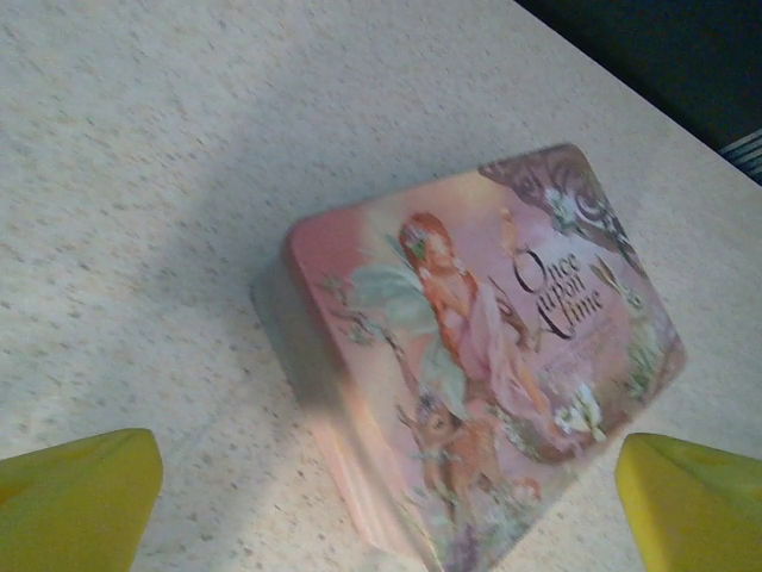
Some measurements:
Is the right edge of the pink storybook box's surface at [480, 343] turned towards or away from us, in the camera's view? Away from us
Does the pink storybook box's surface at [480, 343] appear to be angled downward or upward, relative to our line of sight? Upward
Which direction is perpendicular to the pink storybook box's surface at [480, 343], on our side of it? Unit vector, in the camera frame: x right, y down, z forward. x=0.47, y=-0.28, z=-0.83
